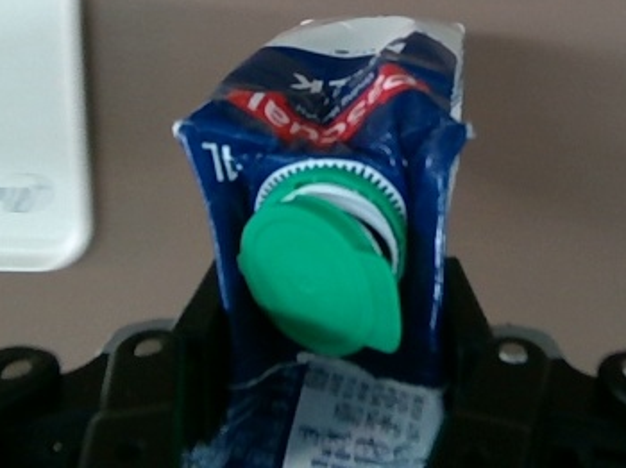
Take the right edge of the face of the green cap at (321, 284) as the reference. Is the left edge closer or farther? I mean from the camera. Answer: farther
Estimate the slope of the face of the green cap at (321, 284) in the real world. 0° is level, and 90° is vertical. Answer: 21°
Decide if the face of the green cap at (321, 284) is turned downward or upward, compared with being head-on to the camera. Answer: downward
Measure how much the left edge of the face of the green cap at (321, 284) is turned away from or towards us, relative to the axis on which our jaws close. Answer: 19° away from us
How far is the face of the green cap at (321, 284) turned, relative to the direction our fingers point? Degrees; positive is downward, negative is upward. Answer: 11
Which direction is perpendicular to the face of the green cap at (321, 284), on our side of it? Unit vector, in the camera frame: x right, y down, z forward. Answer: x=-0.41, y=0.52, z=-0.75
